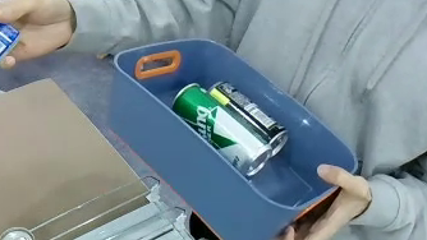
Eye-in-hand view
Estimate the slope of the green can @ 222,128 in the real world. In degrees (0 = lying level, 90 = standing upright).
3 degrees.
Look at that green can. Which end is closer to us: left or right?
Right.
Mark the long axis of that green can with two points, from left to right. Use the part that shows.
179,92 and 263,166
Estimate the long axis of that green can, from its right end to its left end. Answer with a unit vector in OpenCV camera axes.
x=-0.70, y=-0.62, z=0.36
